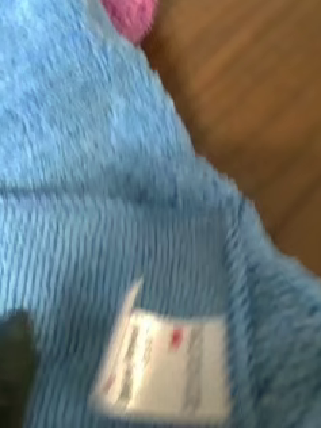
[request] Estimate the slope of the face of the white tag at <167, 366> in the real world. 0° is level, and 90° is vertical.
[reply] 16°
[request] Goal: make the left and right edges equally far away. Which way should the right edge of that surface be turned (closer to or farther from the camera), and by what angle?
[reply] Turn it farther from the camera by 8°
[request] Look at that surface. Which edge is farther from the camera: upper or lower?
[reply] The upper edge
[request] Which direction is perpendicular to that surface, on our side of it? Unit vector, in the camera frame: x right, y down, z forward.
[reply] [-0.14, -0.48, -0.86]
